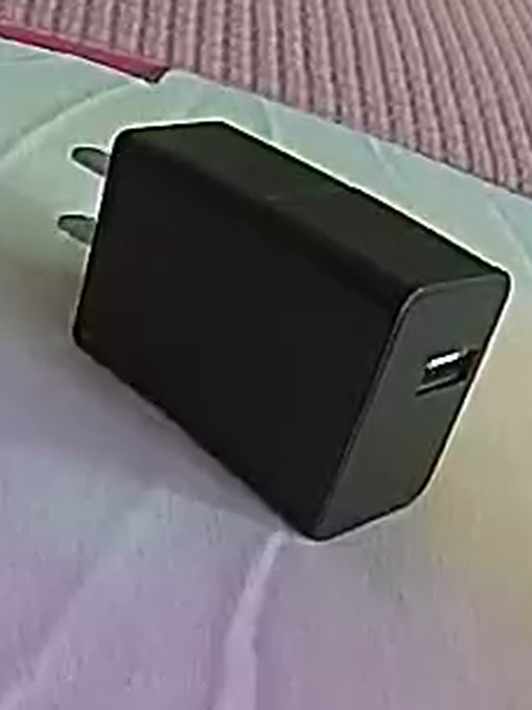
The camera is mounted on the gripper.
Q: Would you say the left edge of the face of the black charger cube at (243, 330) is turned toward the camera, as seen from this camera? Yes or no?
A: No
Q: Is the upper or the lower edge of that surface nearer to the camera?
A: The upper edge
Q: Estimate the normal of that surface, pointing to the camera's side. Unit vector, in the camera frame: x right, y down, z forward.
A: [-0.60, 0.13, -0.79]
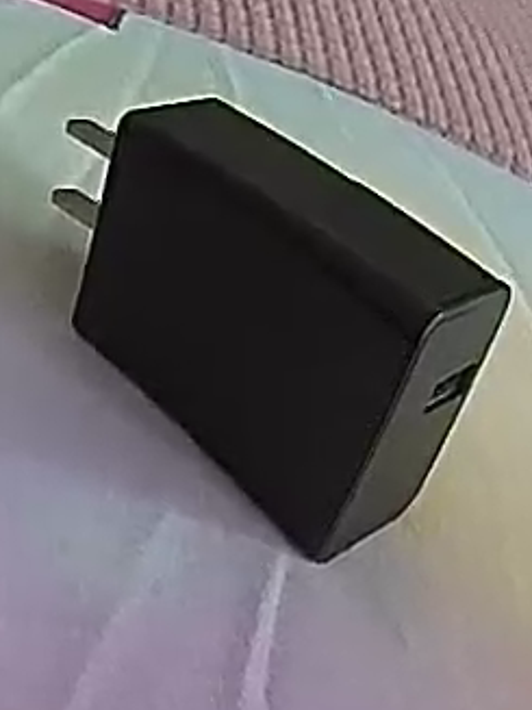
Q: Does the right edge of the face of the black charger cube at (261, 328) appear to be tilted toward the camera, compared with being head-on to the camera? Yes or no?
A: Yes
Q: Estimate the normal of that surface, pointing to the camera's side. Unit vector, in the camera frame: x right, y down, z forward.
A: [-0.55, 0.17, -0.82]
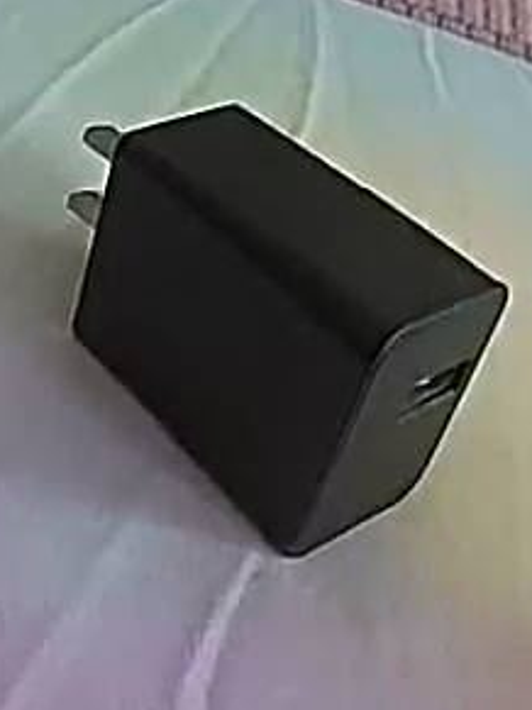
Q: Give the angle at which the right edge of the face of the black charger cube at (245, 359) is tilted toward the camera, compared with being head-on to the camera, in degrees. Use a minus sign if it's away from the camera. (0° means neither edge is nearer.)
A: 44
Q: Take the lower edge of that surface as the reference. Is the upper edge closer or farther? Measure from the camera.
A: Closer
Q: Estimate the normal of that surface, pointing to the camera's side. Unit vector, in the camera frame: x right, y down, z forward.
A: [-0.67, 0.23, -0.71]
